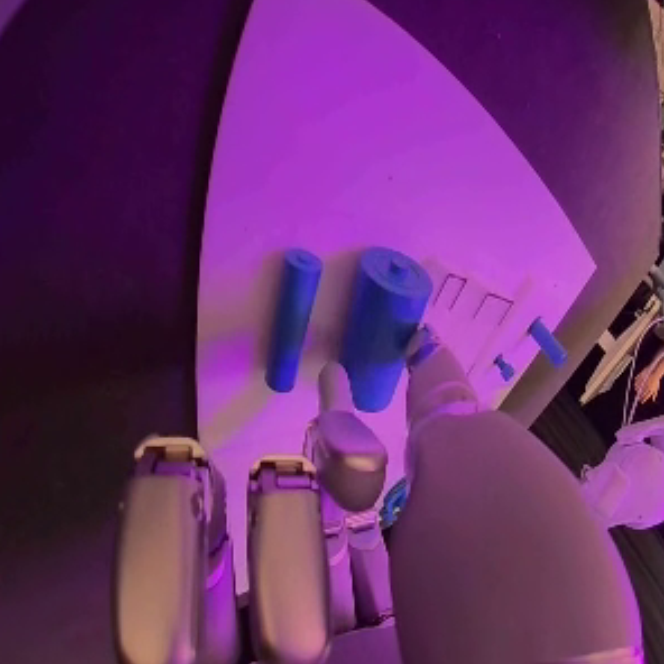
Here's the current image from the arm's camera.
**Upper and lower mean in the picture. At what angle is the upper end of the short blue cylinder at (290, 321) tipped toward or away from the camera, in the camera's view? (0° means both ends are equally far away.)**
toward by 32 degrees

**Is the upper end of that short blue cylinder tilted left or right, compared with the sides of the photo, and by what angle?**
right by 12 degrees

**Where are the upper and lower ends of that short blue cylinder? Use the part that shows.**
(307, 251) and (277, 391)

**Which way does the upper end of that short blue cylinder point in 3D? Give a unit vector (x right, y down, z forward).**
[0.29, -0.81, -0.51]

